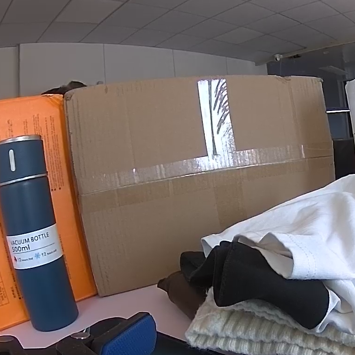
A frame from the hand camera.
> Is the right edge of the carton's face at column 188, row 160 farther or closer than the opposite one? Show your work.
Normal (right, down, forward): (0.27, -0.02, -0.96)
Result: Farther
